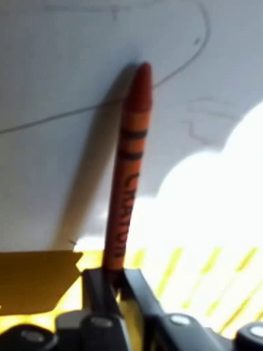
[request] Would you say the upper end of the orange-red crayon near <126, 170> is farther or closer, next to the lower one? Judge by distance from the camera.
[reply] closer
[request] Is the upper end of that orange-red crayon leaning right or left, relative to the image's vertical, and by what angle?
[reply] 9° right
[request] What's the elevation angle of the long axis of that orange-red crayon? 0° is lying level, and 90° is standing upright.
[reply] 12°
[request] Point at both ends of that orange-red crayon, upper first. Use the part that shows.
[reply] <144, 63> and <110, 270>
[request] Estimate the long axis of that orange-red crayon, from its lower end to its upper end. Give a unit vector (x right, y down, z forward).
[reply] (0.13, -0.80, -0.59)
